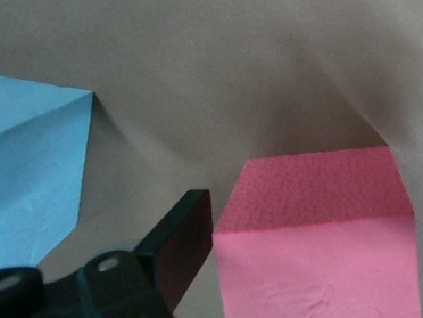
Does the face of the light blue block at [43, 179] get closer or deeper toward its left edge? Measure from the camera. Closer
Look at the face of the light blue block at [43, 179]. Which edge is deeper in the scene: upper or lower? Lower
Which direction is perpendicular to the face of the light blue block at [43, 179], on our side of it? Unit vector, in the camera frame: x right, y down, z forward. (0.97, 0.18, -0.17)
